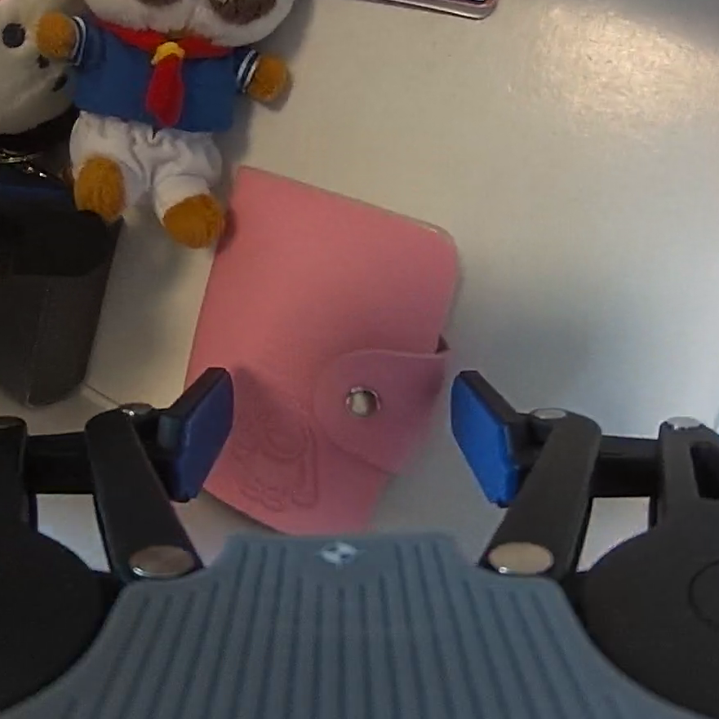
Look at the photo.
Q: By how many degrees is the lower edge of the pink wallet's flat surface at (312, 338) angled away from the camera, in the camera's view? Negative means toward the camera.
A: 8
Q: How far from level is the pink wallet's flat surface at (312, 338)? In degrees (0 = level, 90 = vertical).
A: 5 degrees
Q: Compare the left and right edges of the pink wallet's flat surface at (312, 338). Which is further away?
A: left
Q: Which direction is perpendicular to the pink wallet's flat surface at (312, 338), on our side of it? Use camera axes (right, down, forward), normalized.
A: [-0.29, 0.16, -0.94]
